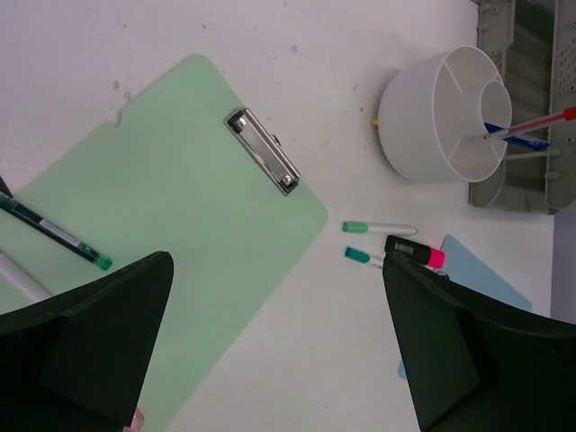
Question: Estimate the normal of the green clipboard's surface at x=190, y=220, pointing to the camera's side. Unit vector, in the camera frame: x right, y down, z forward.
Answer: [0.52, 0.02, -0.85]

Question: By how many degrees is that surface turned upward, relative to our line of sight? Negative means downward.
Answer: -2

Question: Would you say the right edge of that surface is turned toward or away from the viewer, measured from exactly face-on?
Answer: Away

